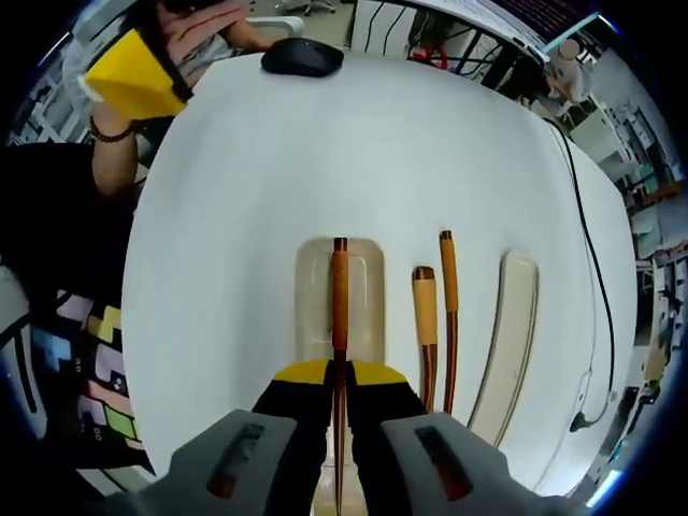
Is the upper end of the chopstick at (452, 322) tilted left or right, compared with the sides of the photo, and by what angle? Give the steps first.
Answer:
Ends: upper (444, 230); lower (447, 413)
Result: left by 1 degree
